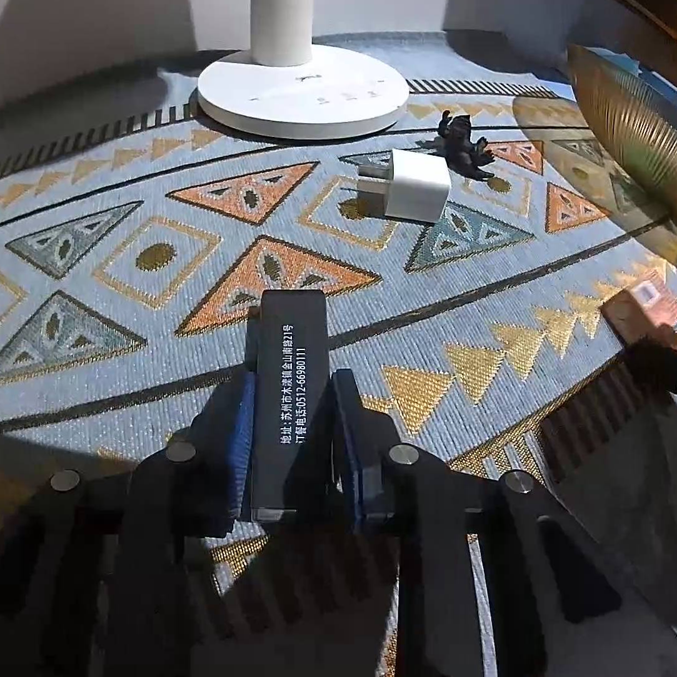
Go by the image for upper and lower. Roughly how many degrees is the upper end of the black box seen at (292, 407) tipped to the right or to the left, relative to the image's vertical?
0 degrees
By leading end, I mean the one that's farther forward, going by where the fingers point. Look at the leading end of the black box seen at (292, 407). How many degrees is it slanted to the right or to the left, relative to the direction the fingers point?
to the right by 1 degree
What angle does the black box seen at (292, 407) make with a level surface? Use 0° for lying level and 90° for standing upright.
3 degrees
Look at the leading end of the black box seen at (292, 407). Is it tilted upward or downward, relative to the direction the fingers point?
upward
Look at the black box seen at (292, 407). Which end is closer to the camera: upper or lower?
the lower end
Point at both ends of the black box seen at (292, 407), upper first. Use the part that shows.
(293, 289) and (291, 523)
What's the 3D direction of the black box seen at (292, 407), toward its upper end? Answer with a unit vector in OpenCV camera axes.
(-0.07, -0.85, 0.53)
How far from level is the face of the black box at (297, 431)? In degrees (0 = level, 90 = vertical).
3 degrees
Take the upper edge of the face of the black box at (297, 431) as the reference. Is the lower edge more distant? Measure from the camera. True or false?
false
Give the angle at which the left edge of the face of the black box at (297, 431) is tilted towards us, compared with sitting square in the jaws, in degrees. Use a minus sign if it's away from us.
0
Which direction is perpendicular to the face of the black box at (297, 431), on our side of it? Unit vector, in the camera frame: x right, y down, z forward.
(0.11, -0.52, -0.84)
